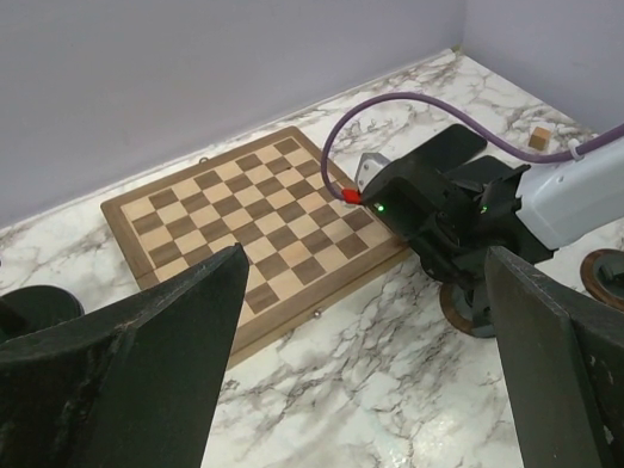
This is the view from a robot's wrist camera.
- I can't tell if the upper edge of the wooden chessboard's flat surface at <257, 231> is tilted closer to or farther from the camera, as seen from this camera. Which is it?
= farther
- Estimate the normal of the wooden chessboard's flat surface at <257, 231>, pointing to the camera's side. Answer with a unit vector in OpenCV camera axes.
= (-0.06, -0.63, -0.77)
